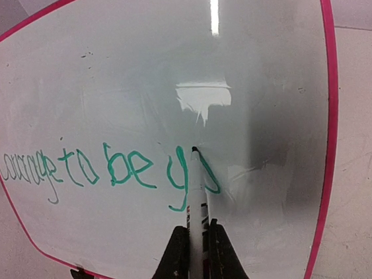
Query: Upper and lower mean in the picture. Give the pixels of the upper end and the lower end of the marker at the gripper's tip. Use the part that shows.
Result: x=196, y=147 and x=199, y=278
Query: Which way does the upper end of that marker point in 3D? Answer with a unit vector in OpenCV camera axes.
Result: [0.03, -0.41, 0.91]
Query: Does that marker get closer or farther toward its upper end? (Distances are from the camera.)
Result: farther
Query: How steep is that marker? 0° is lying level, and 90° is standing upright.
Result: 32°
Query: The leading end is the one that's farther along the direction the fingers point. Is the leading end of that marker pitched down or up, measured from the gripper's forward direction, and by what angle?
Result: 7° down
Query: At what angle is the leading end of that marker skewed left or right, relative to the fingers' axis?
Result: 1° left
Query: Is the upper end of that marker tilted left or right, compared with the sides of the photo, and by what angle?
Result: 2° left
